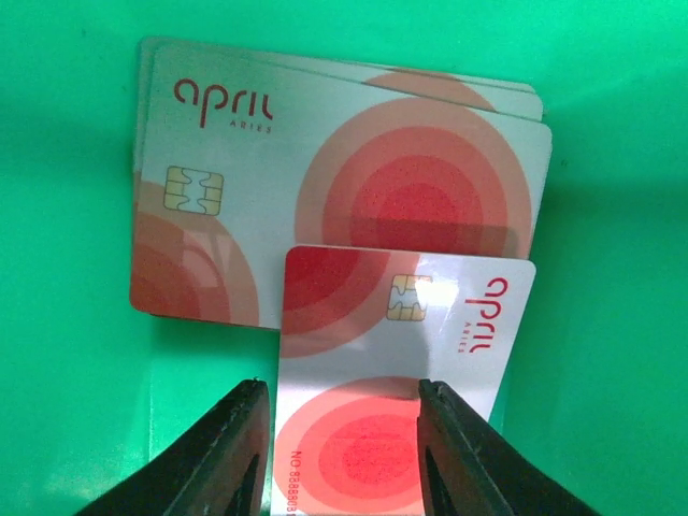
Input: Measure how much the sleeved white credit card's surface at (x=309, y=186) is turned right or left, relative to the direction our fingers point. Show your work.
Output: Normal (right, down, forward): (0.13, 0.19, -0.97)
Fingers: (0.01, -0.44, 0.90)
Result: 8 degrees right
